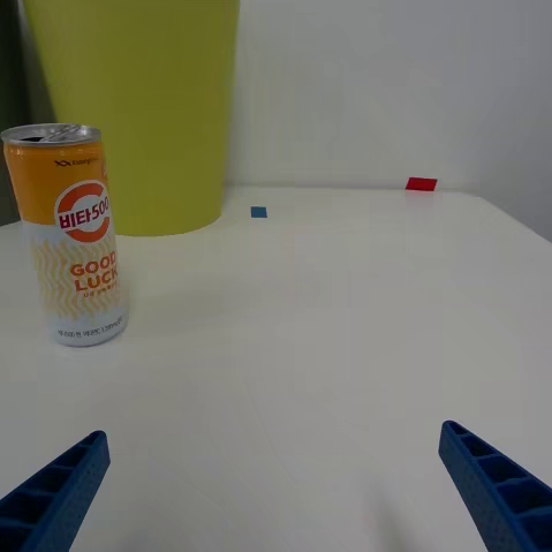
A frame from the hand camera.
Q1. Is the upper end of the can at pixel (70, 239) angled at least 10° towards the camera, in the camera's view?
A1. yep

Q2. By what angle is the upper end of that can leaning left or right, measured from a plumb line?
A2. right by 1°

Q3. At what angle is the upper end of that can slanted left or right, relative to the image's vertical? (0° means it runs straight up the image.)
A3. left by 9°

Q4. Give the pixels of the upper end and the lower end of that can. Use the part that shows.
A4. (52, 123) and (87, 345)

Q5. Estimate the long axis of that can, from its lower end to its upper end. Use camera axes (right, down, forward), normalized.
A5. [0.08, -0.89, -0.45]

